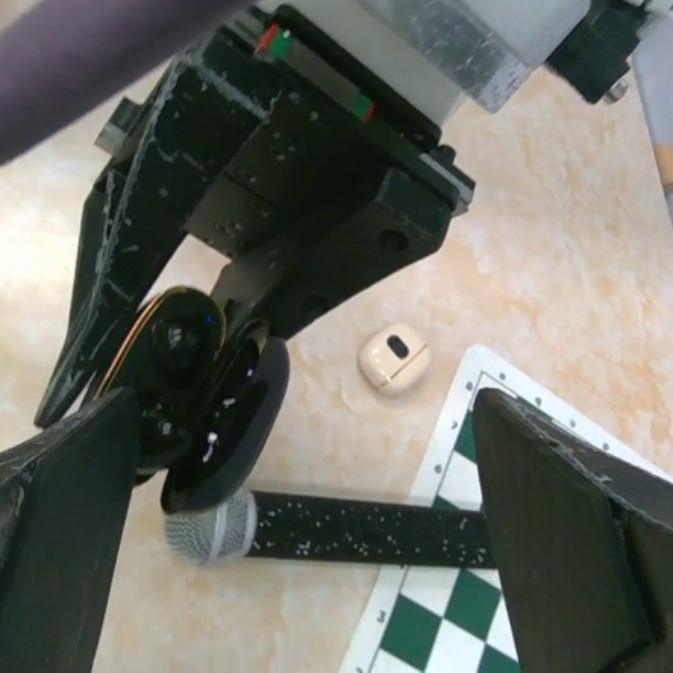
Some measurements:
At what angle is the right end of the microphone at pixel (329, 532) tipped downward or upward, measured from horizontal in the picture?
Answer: 3° down
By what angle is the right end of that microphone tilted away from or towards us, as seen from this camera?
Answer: 29° away
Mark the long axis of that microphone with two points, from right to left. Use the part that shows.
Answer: (495, 540) and (165, 524)
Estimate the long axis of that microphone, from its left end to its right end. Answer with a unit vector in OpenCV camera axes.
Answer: (0.88, 0.17, 0.44)
